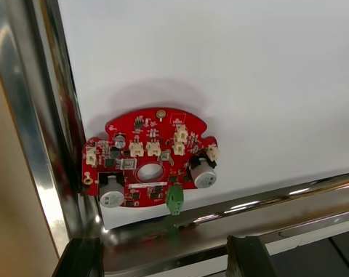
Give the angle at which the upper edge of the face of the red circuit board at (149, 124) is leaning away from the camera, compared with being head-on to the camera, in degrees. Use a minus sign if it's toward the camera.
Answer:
-36
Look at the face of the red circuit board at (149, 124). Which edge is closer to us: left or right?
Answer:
the left edge
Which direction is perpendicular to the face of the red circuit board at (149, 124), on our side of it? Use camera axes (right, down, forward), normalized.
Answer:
(0.26, 0.62, -0.74)
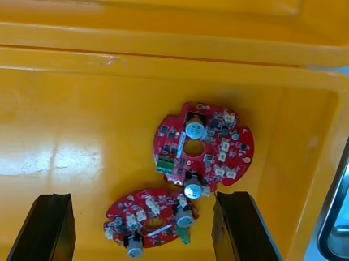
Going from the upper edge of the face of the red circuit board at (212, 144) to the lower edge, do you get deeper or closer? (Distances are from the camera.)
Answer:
deeper
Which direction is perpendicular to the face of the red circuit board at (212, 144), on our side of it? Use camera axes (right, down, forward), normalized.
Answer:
(-0.03, 0.51, -0.86)
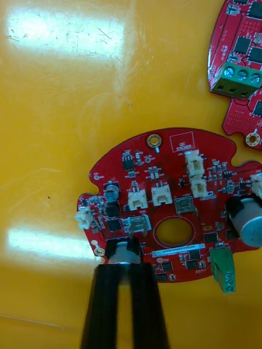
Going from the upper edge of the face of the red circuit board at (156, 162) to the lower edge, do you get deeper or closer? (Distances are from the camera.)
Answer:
deeper
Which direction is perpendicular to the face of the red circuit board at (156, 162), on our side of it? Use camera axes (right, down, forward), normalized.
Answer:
(0.00, 0.39, -0.92)
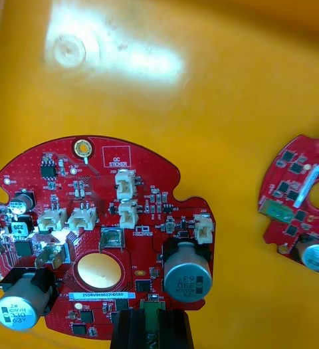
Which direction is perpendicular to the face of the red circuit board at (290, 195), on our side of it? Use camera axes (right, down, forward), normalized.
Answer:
(-0.21, 0.08, -0.98)
